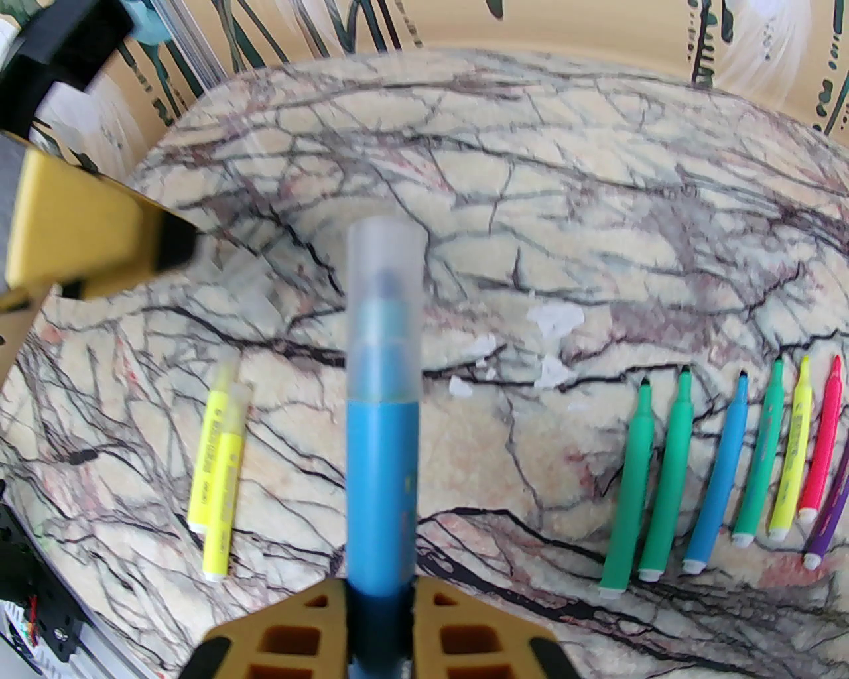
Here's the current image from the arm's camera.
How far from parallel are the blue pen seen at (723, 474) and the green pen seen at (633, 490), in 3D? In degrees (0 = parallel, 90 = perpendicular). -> 12 degrees.
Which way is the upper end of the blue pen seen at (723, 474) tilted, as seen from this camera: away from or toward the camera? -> Away.
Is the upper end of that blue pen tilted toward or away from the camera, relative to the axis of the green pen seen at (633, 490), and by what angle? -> 5 degrees away.
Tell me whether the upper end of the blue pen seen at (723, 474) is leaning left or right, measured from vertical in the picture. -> Right.
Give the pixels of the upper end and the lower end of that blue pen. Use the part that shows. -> (743, 371) and (690, 574)
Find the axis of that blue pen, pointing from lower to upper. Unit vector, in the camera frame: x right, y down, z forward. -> x=0.45, y=-0.82, z=0.36
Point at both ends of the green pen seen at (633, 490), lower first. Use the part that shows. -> (609, 598) and (644, 378)
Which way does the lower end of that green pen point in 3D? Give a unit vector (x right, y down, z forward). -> x=-0.25, y=0.87, z=-0.43
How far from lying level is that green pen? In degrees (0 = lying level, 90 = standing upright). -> 1 degree.
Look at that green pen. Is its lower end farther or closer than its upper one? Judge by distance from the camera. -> Closer.
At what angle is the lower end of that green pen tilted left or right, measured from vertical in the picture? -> 9 degrees left.
